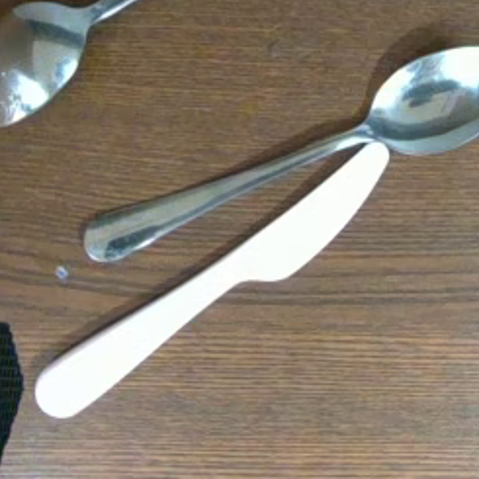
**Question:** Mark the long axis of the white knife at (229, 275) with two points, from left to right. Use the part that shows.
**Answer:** (38, 404) and (395, 162)

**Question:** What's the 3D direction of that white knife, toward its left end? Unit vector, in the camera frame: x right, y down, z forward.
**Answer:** x=-0.83, y=0.55, z=0.10

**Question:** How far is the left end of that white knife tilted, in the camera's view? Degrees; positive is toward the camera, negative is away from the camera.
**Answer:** -9

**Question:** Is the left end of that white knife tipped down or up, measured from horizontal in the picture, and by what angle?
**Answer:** down by 34°

